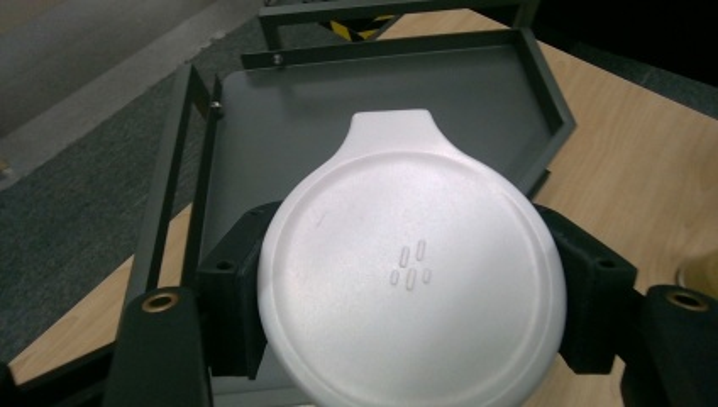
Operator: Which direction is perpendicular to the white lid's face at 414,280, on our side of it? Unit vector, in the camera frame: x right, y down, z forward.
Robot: (-0.05, -0.42, -0.91)
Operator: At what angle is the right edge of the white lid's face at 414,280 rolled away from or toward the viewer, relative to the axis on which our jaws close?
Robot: Toward the viewer by 3°
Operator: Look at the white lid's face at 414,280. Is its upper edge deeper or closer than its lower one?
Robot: Deeper
